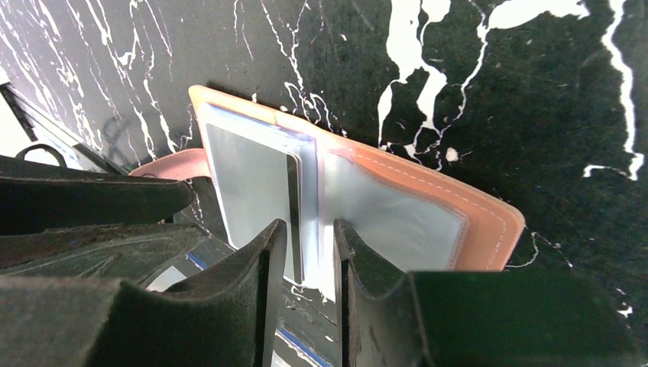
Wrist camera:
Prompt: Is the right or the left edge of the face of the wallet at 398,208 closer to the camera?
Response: Right

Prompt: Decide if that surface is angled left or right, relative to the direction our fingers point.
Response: Left

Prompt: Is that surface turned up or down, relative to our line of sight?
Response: Down

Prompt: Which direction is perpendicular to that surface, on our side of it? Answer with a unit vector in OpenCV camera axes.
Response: x=-0.62, y=0.39, z=-0.68

